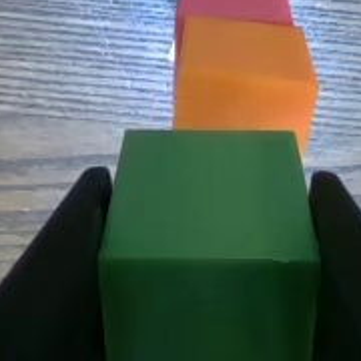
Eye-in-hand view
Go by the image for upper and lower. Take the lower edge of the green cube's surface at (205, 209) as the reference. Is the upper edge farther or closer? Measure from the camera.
farther
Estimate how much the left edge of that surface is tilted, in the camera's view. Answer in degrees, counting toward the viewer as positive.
1
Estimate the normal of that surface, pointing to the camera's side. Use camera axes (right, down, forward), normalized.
(-0.01, -0.74, -0.67)
